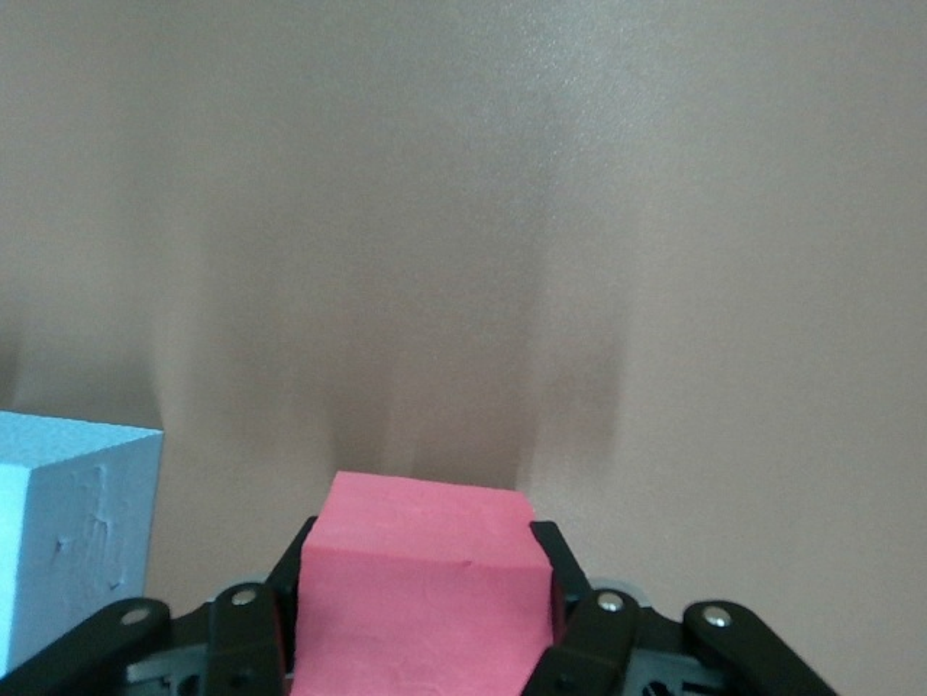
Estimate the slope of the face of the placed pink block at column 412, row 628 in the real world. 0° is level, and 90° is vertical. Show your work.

Normal (right, down, forward): [0.11, 0.06, -0.99]
Up: [0.00, -0.02, -1.00]
Result: 8 degrees

